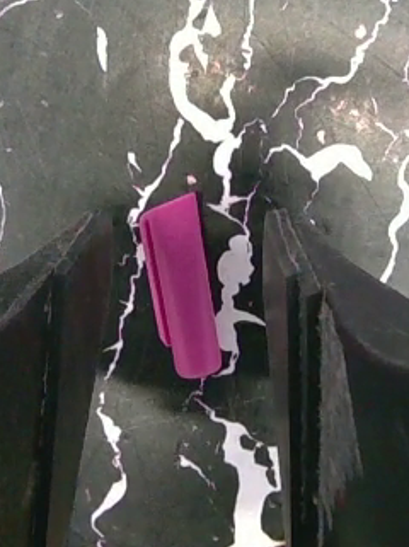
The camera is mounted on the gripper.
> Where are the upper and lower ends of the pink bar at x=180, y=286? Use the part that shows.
x=165, y=197 and x=195, y=378
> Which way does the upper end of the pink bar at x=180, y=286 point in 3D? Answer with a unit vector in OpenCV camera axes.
(-0.16, -0.97, -0.19)
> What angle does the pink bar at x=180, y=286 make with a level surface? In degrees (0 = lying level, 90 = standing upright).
1°
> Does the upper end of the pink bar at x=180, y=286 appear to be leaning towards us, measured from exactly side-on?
yes
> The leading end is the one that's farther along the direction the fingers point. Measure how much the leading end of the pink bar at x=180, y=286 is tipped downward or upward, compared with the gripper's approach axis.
40° upward
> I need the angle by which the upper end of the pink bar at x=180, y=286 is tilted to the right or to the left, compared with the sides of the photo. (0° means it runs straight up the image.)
9° to the left
